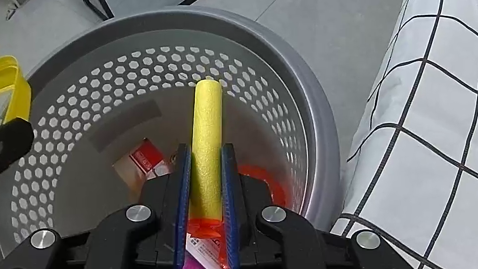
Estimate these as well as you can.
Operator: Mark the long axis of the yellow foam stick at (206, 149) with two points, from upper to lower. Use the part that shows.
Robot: (207, 78) and (205, 219)
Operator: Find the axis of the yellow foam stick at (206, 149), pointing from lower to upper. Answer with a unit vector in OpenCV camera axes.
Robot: [-0.04, -0.85, 0.52]
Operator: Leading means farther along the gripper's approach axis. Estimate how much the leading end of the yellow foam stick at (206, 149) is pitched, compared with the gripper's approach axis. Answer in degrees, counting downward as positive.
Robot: -35
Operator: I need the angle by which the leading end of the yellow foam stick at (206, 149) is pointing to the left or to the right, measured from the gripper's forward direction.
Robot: to the right by 1 degree
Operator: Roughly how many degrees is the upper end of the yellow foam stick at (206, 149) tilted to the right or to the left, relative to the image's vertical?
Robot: to the right by 1 degree
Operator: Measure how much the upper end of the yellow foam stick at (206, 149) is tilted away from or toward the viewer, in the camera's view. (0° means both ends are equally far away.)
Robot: away from the viewer by 30 degrees
